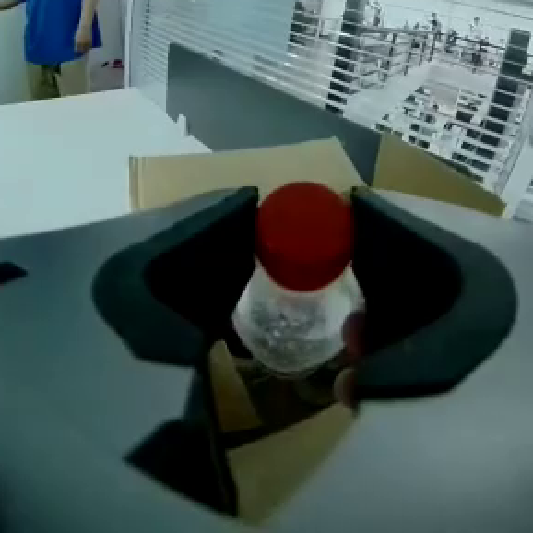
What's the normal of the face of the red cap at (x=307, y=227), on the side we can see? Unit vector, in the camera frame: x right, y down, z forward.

(-0.01, -0.04, -1.00)

